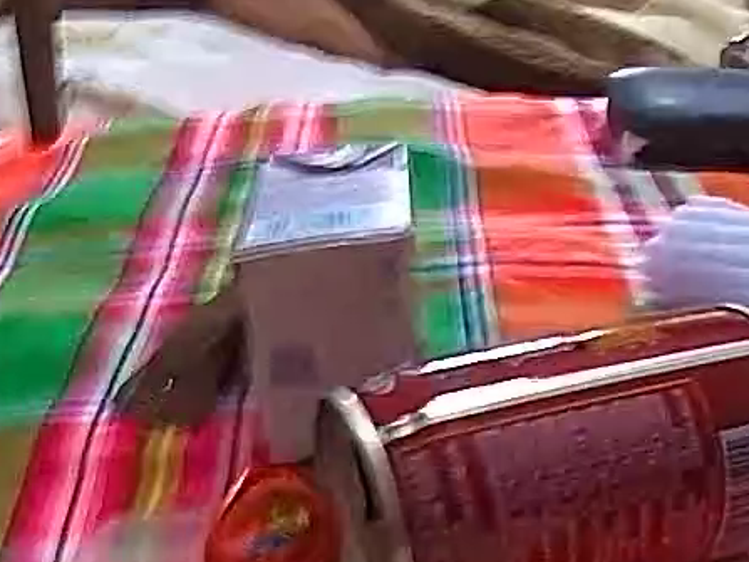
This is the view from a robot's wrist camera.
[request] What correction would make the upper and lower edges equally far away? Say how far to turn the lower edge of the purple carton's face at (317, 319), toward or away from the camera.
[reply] Turn it toward the camera by 23°.
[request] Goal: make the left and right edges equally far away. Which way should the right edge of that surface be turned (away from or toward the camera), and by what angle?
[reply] Turn it away from the camera by 7°.
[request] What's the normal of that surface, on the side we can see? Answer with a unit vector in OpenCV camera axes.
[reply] x=-0.07, y=0.36, z=-0.93
